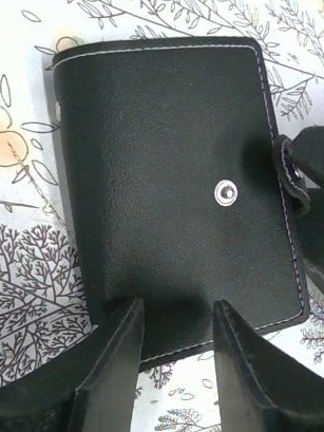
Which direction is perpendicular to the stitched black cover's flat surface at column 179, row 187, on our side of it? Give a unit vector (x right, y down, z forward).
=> x=0.35, y=-0.08, z=-0.93
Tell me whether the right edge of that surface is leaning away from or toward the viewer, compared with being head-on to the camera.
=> Away
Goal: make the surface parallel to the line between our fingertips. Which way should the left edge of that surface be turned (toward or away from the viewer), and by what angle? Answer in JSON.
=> {"turn": "away", "degrees": 23}
